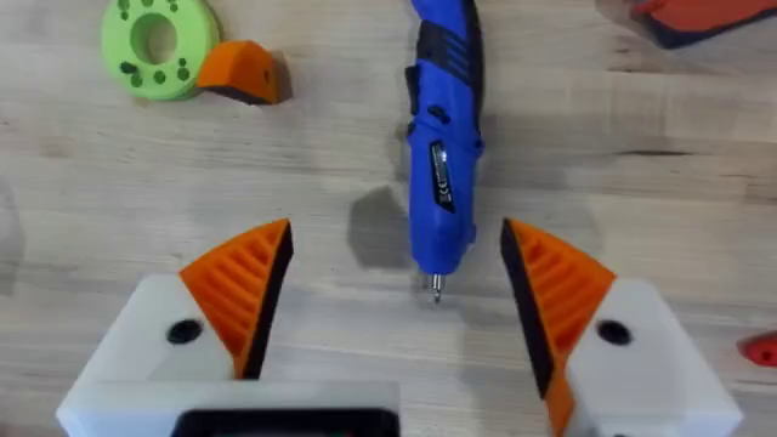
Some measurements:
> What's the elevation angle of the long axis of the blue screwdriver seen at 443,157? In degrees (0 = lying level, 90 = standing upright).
2 deg.
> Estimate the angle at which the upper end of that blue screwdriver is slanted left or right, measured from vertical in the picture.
Right by 3 deg.
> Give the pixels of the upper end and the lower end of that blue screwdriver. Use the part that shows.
451,0 and 435,301
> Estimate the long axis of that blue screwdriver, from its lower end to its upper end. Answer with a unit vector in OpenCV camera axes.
x=0.04, y=-0.99, z=-0.10
